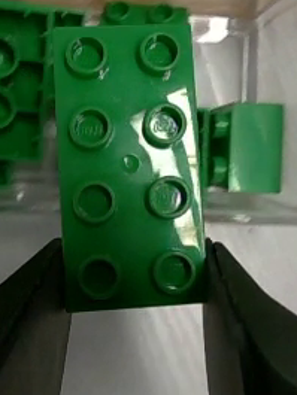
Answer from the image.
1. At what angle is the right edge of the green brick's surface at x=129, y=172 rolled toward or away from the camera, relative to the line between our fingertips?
away by 5°
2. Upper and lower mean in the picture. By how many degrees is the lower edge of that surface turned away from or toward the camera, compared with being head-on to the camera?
toward by 5°
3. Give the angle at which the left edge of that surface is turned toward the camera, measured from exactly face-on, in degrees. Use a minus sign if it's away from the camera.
2
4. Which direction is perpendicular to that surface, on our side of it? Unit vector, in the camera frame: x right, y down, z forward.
[0.07, -0.05, -1.00]
